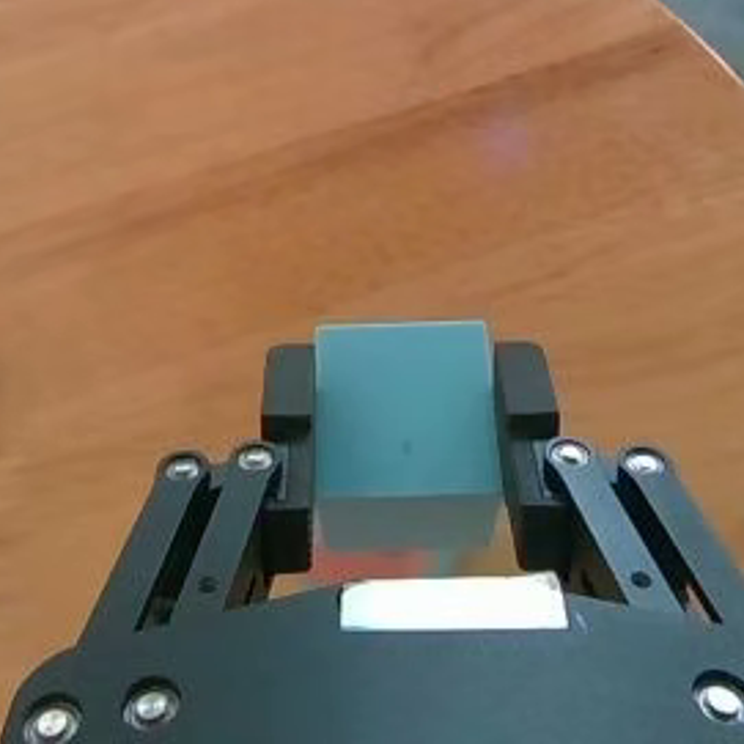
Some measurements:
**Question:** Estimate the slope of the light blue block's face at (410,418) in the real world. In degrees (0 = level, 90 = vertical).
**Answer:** 5°.

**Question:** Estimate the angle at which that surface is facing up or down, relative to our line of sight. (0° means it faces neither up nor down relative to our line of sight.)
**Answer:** 25° up.

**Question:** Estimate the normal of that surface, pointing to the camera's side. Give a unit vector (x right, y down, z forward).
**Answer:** (-0.03, -0.47, -0.88)

